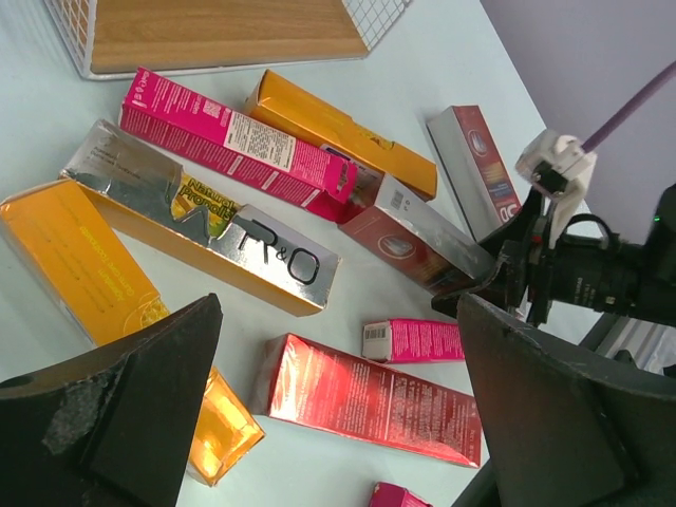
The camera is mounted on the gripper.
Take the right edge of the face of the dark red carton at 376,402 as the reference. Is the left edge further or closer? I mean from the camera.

Closer.

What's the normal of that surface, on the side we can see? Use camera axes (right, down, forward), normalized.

x=0.52, y=-0.30, z=-0.80

